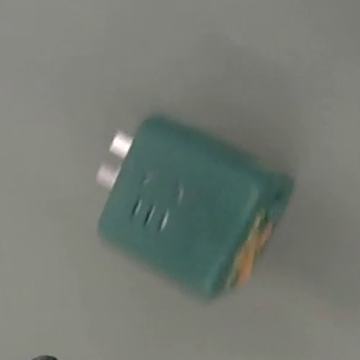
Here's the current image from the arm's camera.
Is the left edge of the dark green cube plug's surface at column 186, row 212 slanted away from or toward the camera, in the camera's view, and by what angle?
19 deg away
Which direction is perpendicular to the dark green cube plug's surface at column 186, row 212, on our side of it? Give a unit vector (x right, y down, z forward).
[-0.33, -0.03, -0.94]
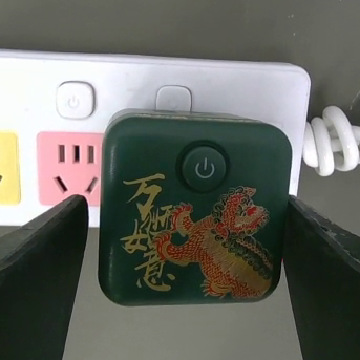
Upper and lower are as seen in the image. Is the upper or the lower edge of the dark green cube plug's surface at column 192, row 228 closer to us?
upper
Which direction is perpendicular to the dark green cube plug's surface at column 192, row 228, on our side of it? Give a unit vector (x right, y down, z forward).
[0.12, 0.18, -0.98]
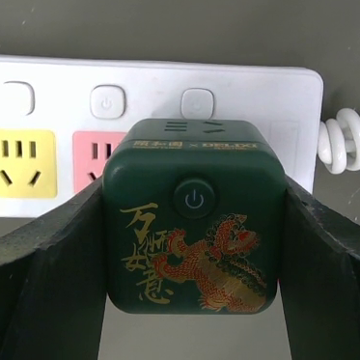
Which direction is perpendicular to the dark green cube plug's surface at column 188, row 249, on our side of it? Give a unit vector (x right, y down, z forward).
[-0.02, 0.29, -0.96]
